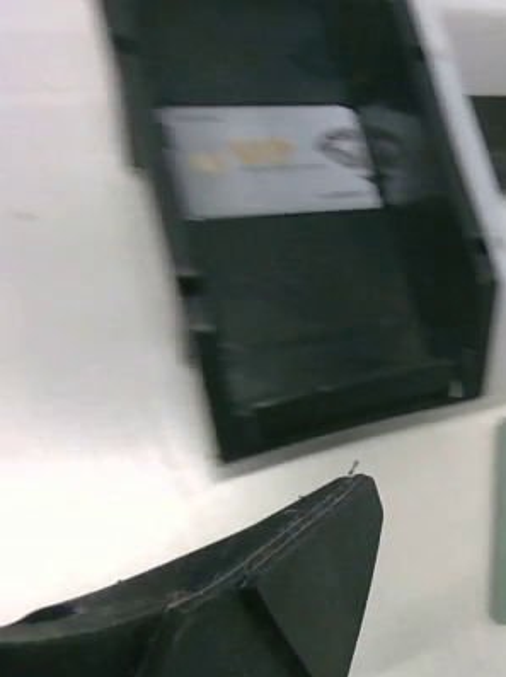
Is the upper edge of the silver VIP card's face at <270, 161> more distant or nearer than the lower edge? More distant
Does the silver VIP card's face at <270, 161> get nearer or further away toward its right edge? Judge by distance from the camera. Further away
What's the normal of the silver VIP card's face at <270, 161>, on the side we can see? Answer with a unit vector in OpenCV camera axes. (0.10, -0.26, -0.96)
